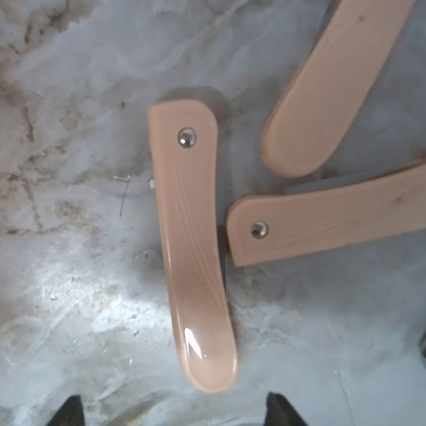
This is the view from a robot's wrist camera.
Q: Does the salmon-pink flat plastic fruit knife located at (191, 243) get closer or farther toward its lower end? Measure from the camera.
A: farther
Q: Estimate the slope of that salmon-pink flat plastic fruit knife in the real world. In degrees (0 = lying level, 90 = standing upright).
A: 3 deg
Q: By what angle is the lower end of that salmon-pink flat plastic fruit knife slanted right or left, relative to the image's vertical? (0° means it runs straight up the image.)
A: 7 deg right
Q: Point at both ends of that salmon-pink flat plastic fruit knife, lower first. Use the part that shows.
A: (210, 392) and (172, 101)
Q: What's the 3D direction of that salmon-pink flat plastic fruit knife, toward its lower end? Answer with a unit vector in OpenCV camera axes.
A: x=0.12, y=0.97, z=0.19
